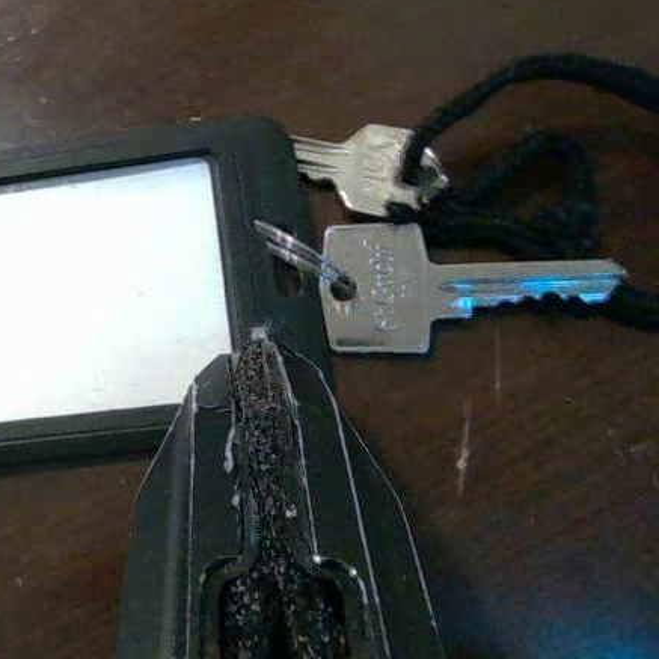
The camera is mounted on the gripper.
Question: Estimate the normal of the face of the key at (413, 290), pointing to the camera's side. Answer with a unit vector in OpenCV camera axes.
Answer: [0.04, -0.17, -0.98]

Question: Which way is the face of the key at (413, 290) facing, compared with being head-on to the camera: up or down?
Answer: Up

